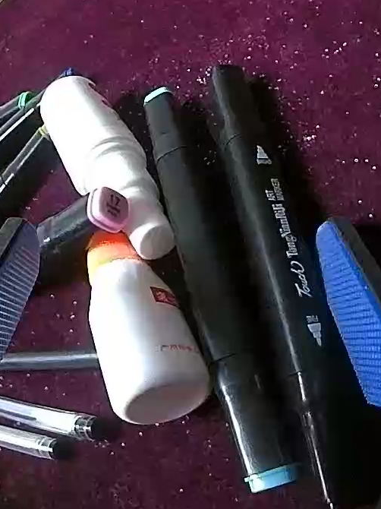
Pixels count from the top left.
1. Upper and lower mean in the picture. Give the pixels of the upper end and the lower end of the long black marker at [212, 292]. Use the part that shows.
[151, 91] and [273, 487]
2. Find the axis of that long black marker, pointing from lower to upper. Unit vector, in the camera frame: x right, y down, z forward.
x=-0.25, y=-0.85, z=0.47
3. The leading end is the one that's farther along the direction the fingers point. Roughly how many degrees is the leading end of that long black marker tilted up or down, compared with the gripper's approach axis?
28 degrees up
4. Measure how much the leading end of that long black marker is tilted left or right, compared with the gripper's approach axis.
14 degrees left
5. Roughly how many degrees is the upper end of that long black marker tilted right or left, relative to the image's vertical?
17 degrees left
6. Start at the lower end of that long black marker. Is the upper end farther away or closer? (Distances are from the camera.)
farther away
